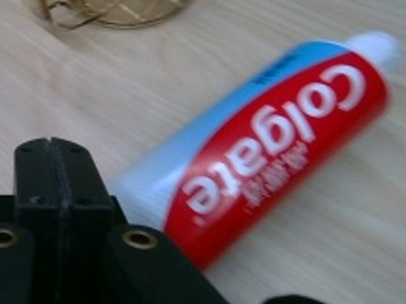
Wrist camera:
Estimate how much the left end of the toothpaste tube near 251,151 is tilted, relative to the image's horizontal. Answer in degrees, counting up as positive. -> -39
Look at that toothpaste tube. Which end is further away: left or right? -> The right end
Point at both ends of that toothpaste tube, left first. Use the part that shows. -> 143,238 and 393,38
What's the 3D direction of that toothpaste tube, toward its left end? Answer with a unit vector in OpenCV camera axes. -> x=-0.68, y=0.59, z=-0.44
